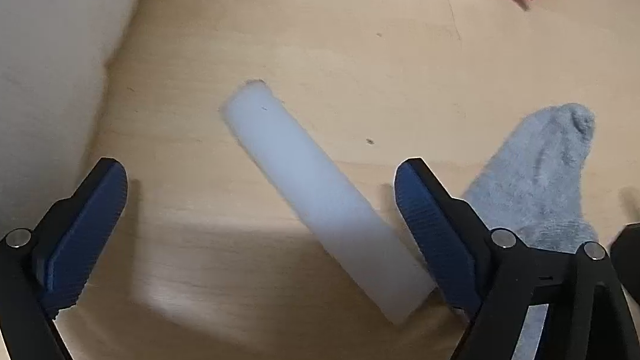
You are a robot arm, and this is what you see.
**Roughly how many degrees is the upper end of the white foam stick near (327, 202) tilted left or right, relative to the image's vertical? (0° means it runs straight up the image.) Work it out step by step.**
Ends: upper (236, 91); lower (419, 308)
Result: 40° left.

